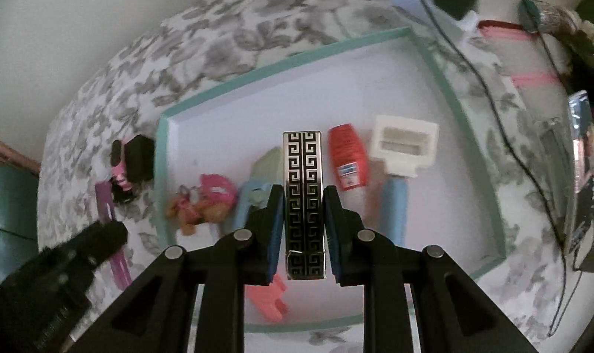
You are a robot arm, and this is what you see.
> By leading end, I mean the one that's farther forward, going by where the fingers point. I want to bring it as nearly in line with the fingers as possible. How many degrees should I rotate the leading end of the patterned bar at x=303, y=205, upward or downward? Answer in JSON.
{"turn": "down", "degrees": 59}
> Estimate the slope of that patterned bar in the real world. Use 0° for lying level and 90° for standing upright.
5 deg.
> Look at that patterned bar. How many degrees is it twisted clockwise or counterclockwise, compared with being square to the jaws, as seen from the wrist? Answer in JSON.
{"direction": "CW", "degrees": 1}
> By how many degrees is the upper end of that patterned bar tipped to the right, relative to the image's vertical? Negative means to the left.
1
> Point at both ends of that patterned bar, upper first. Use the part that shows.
x=304, y=131 and x=302, y=279
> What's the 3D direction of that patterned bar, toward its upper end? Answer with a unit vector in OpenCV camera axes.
[0.02, -1.00, 0.09]
